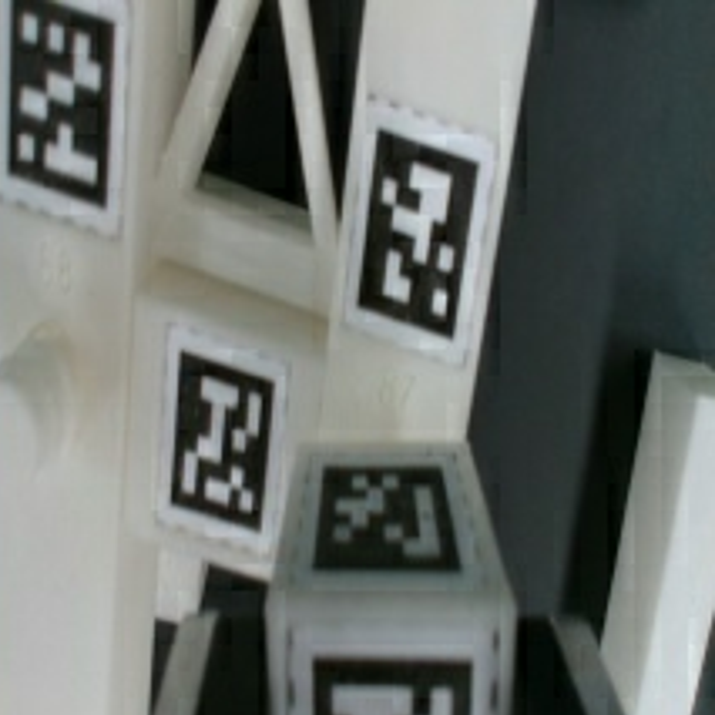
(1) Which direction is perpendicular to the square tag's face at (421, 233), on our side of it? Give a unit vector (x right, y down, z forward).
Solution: [-0.01, 0.24, -0.97]
